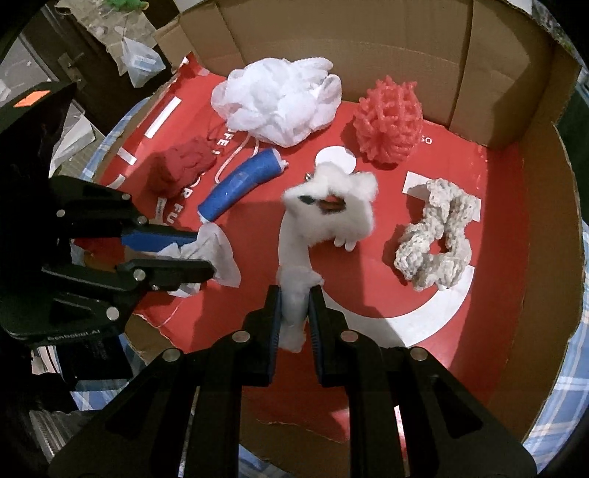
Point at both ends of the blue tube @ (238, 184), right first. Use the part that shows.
(279, 153) and (200, 217)

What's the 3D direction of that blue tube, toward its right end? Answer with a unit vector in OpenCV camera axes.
[0.80, -0.60, -0.07]

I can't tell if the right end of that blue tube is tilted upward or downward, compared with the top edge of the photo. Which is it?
Up

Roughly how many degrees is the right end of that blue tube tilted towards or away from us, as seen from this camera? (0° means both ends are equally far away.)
7° towards

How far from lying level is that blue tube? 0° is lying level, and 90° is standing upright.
6°

